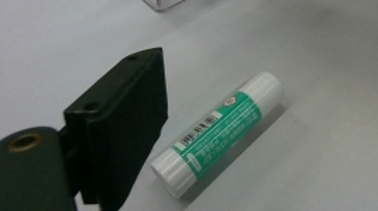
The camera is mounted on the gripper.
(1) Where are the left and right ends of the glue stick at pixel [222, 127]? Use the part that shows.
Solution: [161, 182] and [276, 79]
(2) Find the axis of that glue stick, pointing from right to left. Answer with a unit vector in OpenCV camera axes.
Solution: [-0.76, 0.59, -0.27]
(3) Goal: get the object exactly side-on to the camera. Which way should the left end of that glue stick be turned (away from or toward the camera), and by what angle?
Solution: turn it away from the camera by 19°
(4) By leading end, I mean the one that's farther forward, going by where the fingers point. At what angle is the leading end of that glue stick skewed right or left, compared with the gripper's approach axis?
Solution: right by 45°
